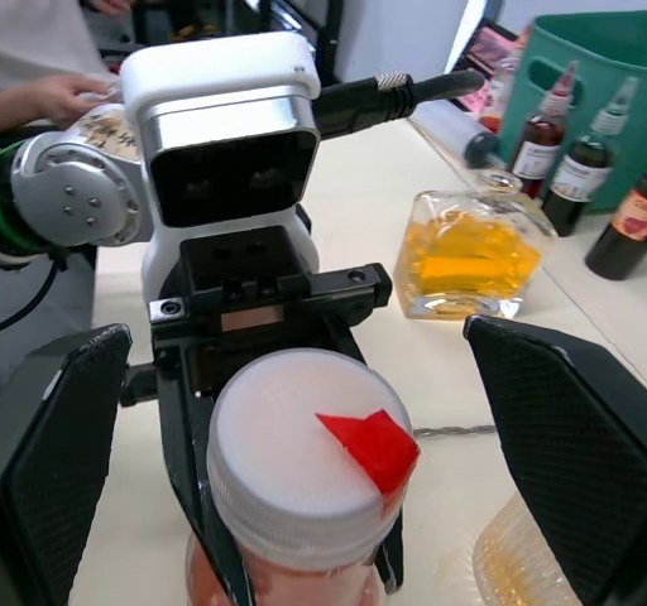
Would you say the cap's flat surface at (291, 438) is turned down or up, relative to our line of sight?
Up
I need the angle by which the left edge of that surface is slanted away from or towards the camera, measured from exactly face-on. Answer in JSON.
{"direction": "towards", "degrees": 7}
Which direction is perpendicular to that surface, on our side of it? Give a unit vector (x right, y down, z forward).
x=0.14, y=-0.66, z=-0.74
